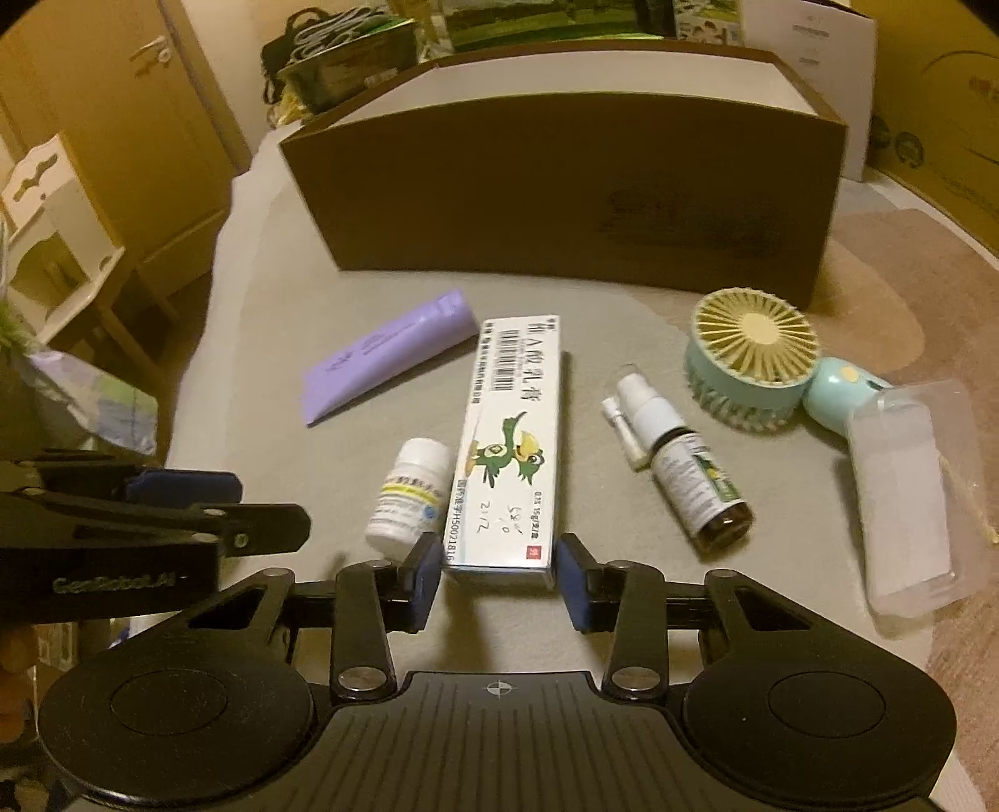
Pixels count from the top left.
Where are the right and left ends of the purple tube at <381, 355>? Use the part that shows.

<469, 306> and <296, 408>

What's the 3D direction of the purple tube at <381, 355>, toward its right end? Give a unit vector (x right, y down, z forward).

[0.88, -0.46, -0.09]

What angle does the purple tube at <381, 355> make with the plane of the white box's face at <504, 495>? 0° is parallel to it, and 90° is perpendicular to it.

11°

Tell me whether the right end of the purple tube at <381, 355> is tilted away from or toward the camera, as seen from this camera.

Toward the camera

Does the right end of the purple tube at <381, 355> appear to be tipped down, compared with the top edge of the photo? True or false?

False

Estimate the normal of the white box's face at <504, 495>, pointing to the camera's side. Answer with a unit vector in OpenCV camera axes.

[-0.19, -0.62, -0.76]

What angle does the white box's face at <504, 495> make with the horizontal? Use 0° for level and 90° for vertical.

1°

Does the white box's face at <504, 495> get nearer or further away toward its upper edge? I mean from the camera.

Further away

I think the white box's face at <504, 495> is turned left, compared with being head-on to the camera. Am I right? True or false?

True

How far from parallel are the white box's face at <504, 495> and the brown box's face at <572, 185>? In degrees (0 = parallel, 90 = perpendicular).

89°

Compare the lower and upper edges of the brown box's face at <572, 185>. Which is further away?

The lower edge

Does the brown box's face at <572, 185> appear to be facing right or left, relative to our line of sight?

Left

